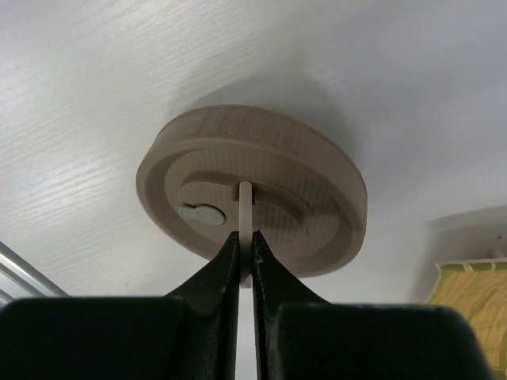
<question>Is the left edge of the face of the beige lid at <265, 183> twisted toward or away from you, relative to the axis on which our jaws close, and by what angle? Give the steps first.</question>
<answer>Normal (right, down, forward): (-0.20, 0.74, -0.65)
Line between the fingertips: (1.00, 0.01, 0.01)
Result: 12° away from me</answer>
